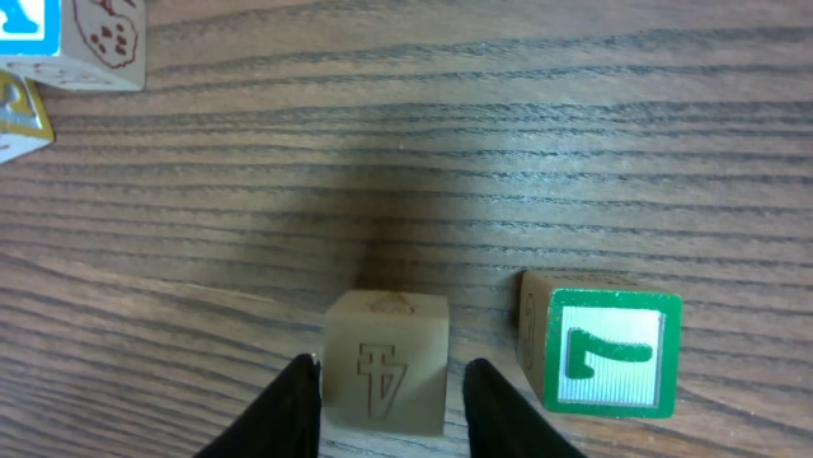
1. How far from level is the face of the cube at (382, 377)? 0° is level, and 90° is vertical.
7°.
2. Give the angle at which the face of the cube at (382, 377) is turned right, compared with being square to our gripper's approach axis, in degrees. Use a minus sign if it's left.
-2
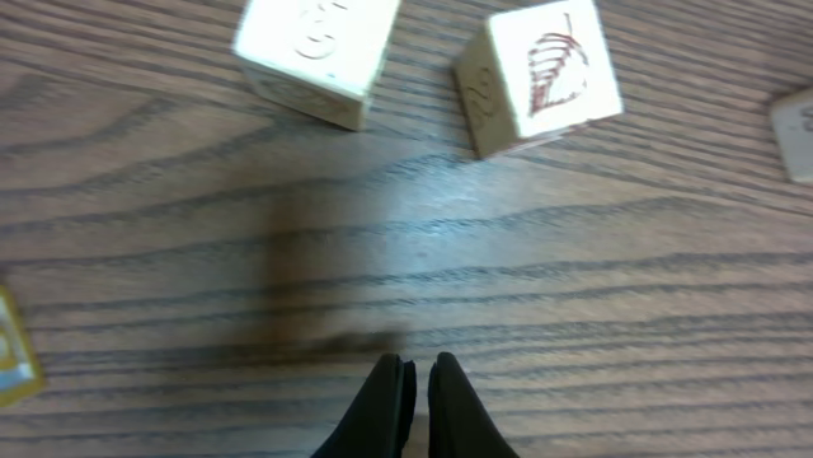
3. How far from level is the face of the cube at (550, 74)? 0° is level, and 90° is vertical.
1°.
